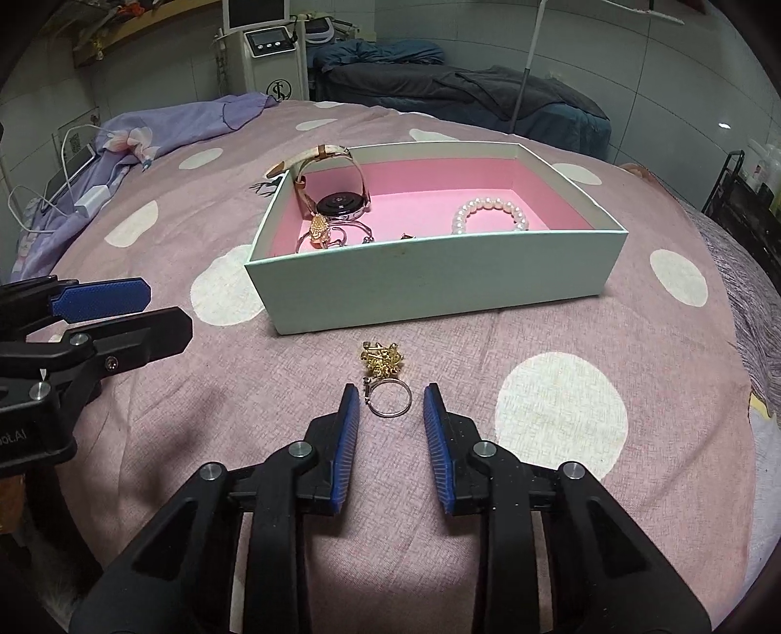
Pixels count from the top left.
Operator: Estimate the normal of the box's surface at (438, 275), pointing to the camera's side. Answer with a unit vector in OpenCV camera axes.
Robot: (0.11, 0.73, -0.68)
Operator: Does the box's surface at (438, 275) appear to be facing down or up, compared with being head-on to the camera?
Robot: down
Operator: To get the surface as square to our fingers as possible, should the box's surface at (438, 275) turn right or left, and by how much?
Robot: turn it left by 7°
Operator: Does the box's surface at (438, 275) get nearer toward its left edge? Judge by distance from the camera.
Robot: yes
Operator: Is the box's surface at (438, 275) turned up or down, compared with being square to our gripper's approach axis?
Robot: down
